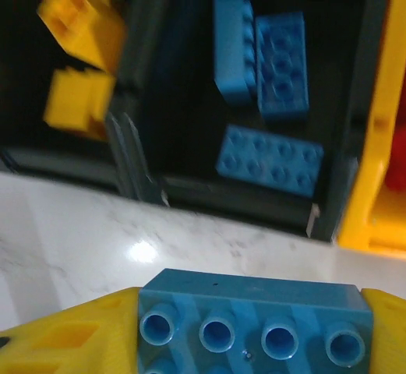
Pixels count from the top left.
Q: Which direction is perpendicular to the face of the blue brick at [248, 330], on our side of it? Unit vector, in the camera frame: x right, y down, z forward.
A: x=-0.24, y=-0.09, z=-0.97
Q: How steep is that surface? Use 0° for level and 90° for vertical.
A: 5°
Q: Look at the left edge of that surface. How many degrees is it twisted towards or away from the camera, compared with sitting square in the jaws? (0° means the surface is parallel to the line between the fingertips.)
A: away by 5°
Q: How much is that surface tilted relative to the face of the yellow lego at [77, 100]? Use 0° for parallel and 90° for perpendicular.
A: 4°
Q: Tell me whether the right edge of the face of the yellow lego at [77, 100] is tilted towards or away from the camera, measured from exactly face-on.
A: towards
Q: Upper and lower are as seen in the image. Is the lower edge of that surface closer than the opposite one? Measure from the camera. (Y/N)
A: Y
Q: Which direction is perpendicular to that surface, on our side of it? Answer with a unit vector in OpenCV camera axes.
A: x=-0.30, y=-0.13, z=-0.94
